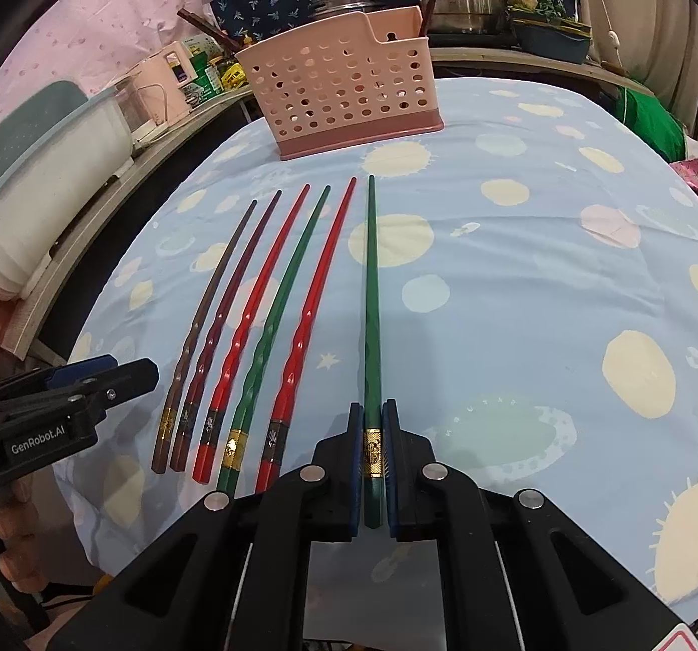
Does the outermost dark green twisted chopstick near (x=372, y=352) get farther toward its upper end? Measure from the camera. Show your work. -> Ends: upper (x=371, y=175); lower (x=374, y=528)
Axis, lower to upper (right, down, forward): x=0.04, y=-0.80, z=0.59
Result: Yep
